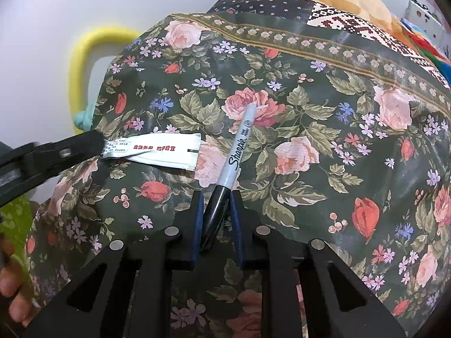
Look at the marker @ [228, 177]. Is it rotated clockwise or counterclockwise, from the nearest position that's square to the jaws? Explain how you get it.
Ends: upper [253, 102]; lower [200, 250]
Axis, lower to upper (right, down, forward): x=0.32, y=-0.86, z=0.40
Fingers: x=-0.07, y=-0.34, z=0.94
Result: clockwise
